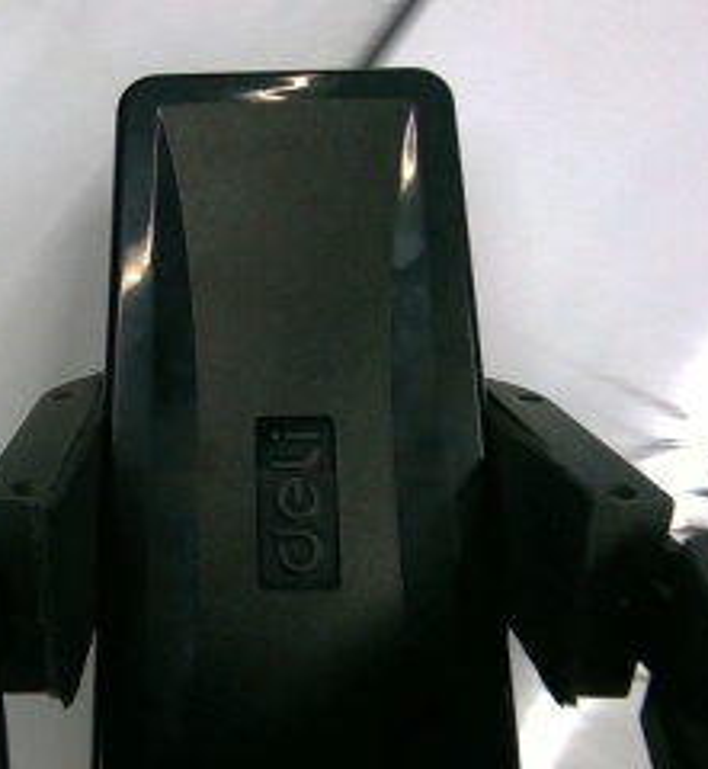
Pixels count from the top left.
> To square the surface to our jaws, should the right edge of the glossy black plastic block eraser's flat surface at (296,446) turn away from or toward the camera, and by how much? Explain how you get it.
Normal (right, down, forward): (0.17, -0.28, -0.94)
Line between the fingertips: (0.98, 0.00, 0.18)
Result: 0°
